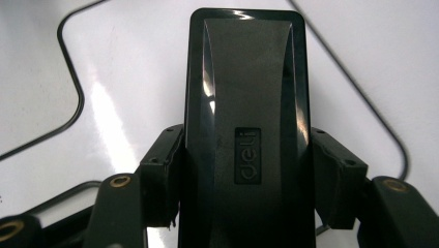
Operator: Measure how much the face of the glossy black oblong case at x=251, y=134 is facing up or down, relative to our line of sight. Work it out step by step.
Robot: Normal (right, down, forward): x=-0.02, y=-0.18, z=-0.98
Result: 8° up
